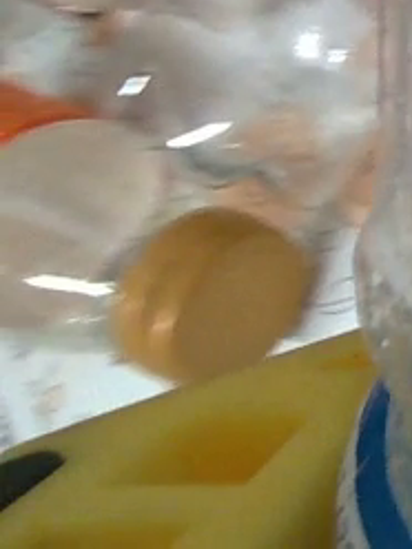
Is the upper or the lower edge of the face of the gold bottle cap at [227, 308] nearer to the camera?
The upper edge.
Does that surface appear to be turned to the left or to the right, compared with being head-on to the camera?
To the right.
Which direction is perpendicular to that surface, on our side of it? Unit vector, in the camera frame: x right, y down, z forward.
x=0.58, y=0.32, z=-0.75
